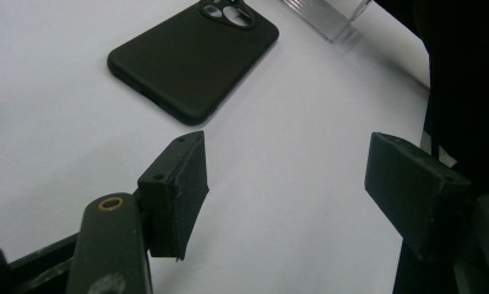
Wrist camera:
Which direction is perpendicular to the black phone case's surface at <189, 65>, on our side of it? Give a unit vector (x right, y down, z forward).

[0.36, -0.48, -0.80]

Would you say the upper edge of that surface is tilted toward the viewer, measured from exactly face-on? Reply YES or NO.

NO

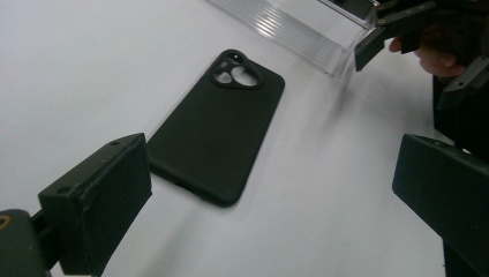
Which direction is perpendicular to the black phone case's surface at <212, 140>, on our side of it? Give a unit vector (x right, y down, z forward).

[0.30, -0.55, -0.78]

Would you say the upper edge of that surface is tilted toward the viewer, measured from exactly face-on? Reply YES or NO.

NO

